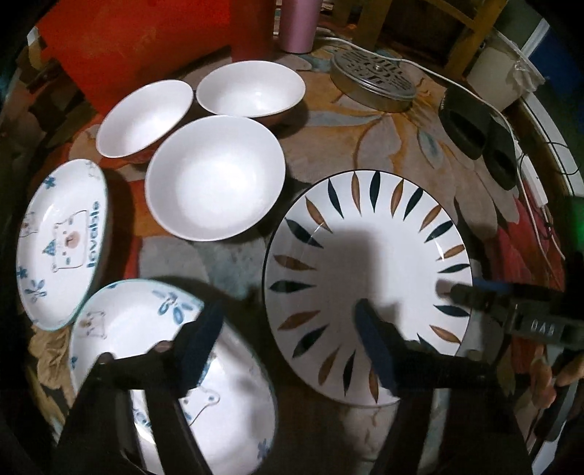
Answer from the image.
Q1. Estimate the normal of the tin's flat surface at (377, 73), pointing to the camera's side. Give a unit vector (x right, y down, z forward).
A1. [0.11, -0.32, -0.94]

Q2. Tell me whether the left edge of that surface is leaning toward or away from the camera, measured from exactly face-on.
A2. toward the camera

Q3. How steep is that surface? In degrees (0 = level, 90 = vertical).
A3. 1°

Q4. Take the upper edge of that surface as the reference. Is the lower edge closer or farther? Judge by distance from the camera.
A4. closer

